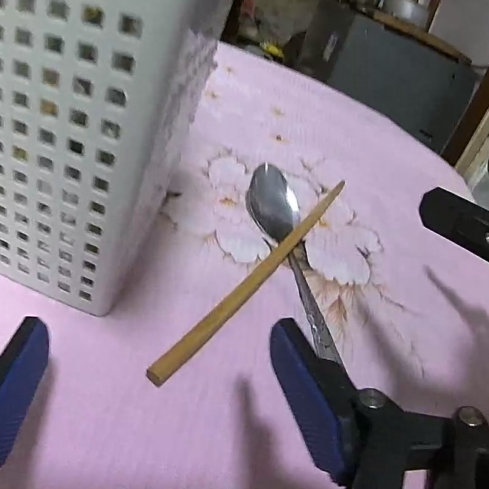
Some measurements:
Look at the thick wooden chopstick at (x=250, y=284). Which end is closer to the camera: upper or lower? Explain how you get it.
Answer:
Ends: upper (x=344, y=181); lower (x=150, y=380)
Axis, lower to upper (right, down, forward): [0.52, -0.45, 0.73]
Result: the lower end
